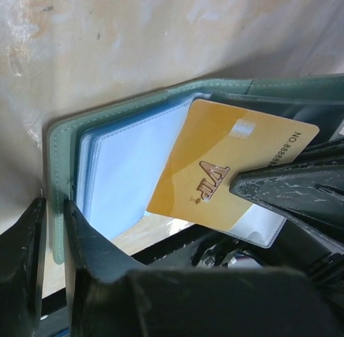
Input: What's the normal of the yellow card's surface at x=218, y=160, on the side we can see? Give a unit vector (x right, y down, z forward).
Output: [0.06, 0.64, -0.76]
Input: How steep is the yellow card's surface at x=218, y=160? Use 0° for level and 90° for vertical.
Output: 39°
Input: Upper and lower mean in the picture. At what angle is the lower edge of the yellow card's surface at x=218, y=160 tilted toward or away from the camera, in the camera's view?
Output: away by 39°
